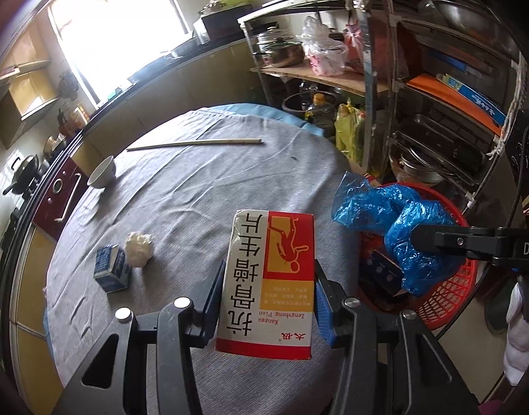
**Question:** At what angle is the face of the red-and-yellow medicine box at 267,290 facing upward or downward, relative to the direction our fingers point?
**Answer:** 45 degrees up

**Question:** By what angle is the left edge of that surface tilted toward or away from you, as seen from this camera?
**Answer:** 2 degrees toward

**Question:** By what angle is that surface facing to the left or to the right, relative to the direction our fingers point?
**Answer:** 0 degrees

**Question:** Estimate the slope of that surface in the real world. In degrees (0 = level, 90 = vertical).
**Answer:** 17 degrees

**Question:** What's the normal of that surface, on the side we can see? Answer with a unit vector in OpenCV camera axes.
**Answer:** (0.01, -0.51, -0.86)

